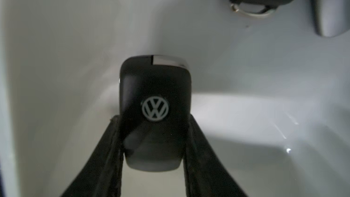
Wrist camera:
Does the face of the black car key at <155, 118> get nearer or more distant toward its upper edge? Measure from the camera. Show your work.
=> Normal (right, down, forward): x=0.14, y=0.40, z=-0.91
Result: Nearer.
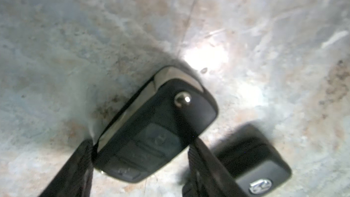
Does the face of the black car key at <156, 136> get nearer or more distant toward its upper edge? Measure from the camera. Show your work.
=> Normal (right, down, forward): x=0.20, y=0.64, z=-0.75
Result: Nearer.
